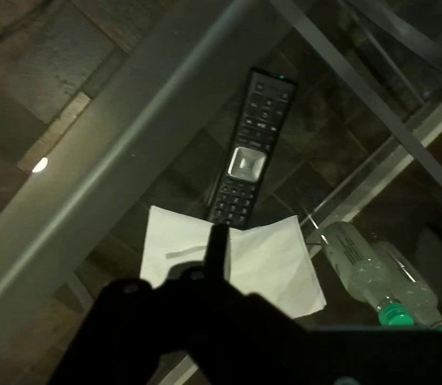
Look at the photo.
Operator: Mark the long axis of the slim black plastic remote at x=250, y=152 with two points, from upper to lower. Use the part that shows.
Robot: x=277, y=74 and x=225, y=226
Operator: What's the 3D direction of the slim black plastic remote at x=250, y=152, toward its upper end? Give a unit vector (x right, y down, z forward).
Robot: [0.29, -0.89, -0.35]
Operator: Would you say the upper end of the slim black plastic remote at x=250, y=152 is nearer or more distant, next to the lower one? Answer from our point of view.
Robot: Nearer.
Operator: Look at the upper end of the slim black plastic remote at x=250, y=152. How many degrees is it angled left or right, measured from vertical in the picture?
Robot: Right by 19 deg.
